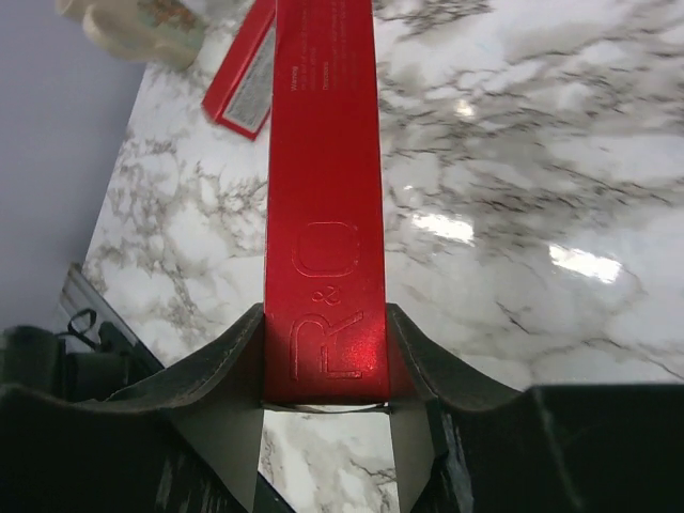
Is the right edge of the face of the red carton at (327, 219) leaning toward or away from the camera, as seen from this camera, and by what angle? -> 4° toward
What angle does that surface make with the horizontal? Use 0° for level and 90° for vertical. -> 37°
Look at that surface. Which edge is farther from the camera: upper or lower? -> Upper
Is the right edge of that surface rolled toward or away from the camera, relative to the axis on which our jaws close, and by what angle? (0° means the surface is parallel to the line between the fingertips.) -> 1° toward
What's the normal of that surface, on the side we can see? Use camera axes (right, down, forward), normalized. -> (-0.04, -0.29, -0.96)
